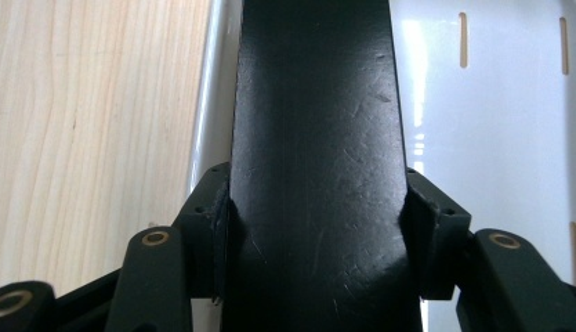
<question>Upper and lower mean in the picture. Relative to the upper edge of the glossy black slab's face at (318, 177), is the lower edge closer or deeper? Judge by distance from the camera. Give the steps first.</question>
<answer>Normal (right, down, forward): (-0.02, -0.29, -0.96)
Result: closer</answer>
